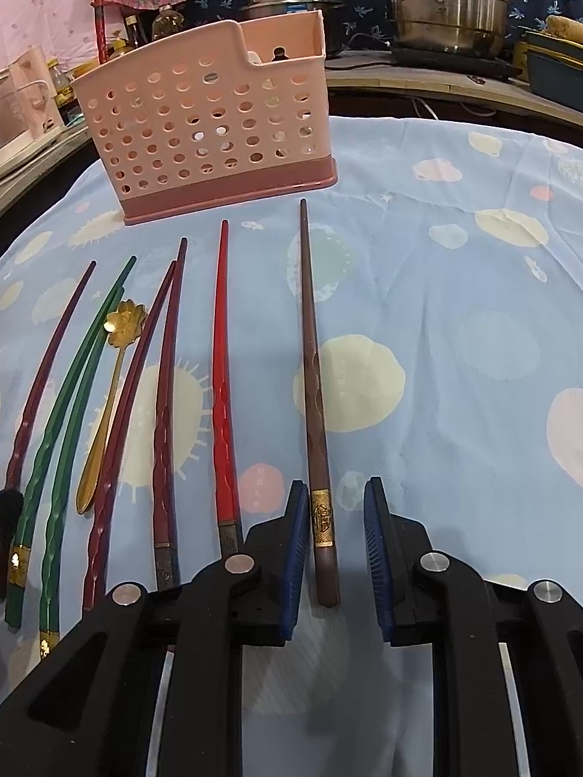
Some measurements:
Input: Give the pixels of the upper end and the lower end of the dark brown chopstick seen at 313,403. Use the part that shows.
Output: 303,199 and 330,607
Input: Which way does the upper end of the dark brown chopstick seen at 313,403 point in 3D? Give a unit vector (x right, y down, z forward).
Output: (-0.02, -0.82, 0.57)
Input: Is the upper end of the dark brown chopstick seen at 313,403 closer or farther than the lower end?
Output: Farther.
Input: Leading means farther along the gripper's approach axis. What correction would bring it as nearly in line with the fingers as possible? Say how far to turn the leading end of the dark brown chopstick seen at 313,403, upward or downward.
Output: Turn it downward by 43°.
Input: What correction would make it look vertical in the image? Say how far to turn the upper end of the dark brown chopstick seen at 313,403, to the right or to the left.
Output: Turn it to the right by 4°.
